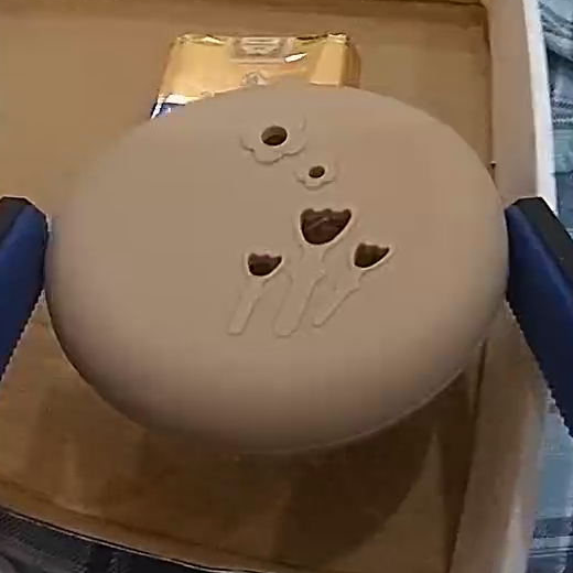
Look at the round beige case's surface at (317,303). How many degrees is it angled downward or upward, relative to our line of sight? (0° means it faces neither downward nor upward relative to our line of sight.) 35° up
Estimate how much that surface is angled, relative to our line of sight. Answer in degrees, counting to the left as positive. 4
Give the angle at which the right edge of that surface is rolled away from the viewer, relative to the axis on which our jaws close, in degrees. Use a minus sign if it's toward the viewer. -6
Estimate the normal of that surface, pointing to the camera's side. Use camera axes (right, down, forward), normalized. x=-0.09, y=-0.59, z=-0.80
